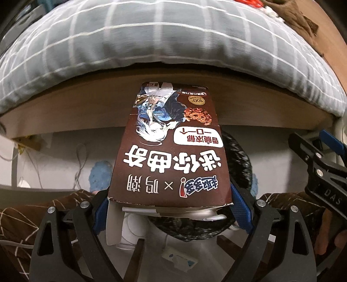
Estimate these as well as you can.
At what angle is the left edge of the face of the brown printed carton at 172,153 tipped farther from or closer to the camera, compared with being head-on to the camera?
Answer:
6° closer to the camera
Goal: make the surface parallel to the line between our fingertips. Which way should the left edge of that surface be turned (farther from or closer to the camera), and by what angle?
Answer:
Turn it 4° farther from the camera
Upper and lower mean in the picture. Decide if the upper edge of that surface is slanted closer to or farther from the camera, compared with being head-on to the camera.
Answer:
Farther from the camera
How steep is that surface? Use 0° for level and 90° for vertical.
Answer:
20°
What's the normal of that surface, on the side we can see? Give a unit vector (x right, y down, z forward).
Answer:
(0.09, -0.59, -0.80)
